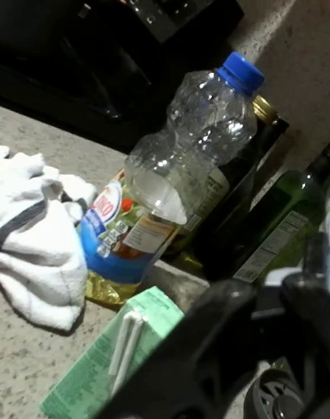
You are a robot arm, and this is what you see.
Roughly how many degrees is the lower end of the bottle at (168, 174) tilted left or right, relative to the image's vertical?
Left by 36 deg.
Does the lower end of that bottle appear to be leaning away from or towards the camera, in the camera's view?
Away from the camera.
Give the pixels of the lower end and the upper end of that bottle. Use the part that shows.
(82, 294) and (249, 62)
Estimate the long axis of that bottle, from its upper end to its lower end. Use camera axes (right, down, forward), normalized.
(-0.55, 0.80, 0.25)
